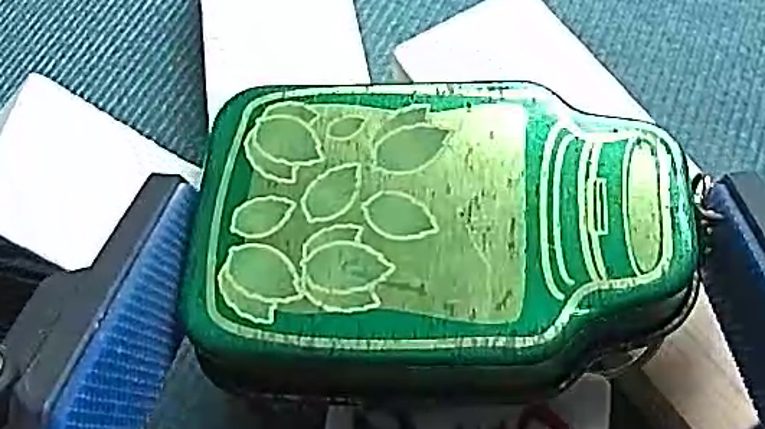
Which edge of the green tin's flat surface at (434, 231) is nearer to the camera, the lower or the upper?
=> Lower.
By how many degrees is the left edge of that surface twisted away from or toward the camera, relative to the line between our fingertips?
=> Away by 5 degrees.
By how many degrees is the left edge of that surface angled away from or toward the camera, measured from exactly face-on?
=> Away by 7 degrees.
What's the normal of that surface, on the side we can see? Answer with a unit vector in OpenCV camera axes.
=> [-0.15, -0.42, -0.89]
